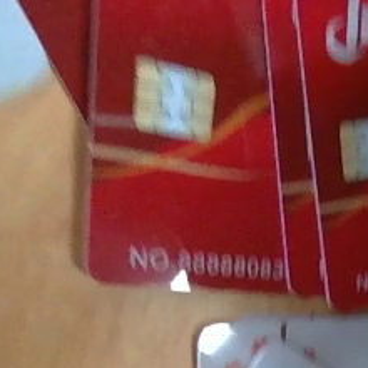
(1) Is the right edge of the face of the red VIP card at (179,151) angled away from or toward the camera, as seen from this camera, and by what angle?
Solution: 16° away from the camera.
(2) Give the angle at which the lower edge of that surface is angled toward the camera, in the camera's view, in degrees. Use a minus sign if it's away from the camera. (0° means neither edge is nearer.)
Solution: -2
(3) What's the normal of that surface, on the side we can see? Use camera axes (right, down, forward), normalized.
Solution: [0.28, 0.07, -0.96]
